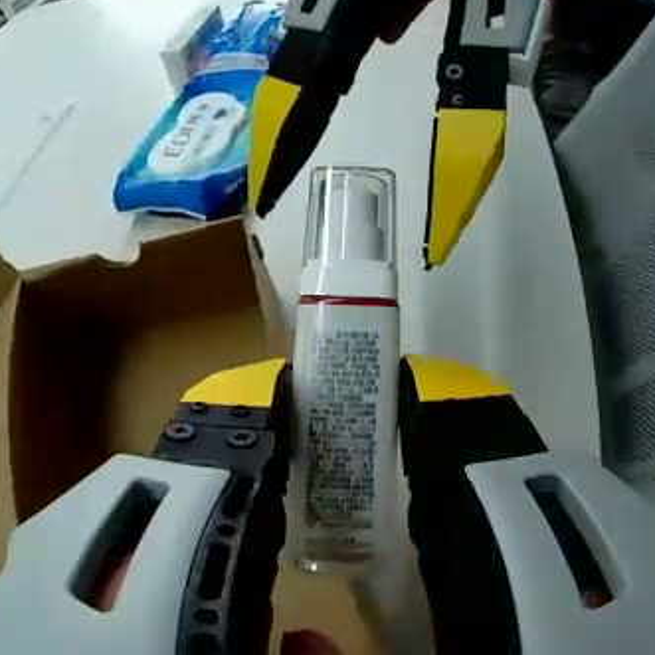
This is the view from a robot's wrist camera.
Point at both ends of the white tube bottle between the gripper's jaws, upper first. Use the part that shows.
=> (354, 167) and (333, 574)
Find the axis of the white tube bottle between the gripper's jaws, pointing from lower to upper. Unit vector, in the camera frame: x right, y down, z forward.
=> (0.06, -0.98, 0.18)
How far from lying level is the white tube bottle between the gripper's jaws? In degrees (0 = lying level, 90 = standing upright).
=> 12 degrees.
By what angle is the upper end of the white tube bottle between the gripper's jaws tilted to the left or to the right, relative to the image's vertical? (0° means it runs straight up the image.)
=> Right by 3 degrees.
